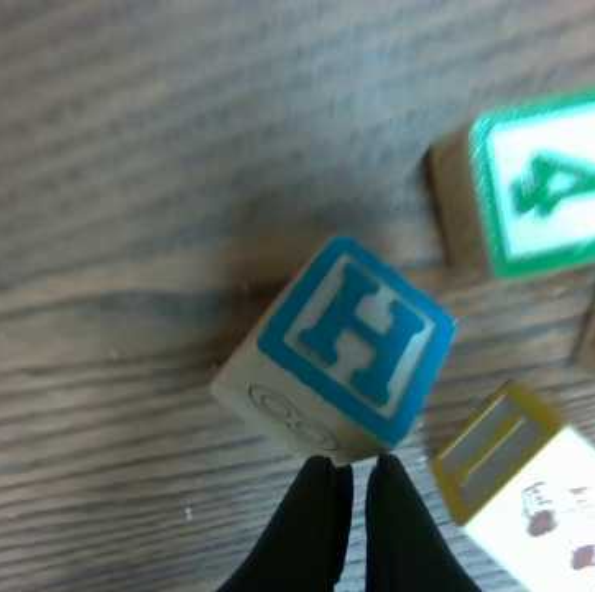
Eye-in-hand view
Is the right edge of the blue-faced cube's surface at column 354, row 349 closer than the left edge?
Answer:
no
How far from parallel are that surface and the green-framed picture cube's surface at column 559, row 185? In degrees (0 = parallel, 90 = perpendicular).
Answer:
36°
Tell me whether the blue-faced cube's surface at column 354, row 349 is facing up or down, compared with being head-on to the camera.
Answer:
up
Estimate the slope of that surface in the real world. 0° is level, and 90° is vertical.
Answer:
36°
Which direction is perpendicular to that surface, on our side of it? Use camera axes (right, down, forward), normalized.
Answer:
[0.31, -0.35, -0.89]
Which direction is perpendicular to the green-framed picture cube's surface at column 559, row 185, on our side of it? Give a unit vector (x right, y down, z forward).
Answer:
[-0.05, 0.14, -0.99]
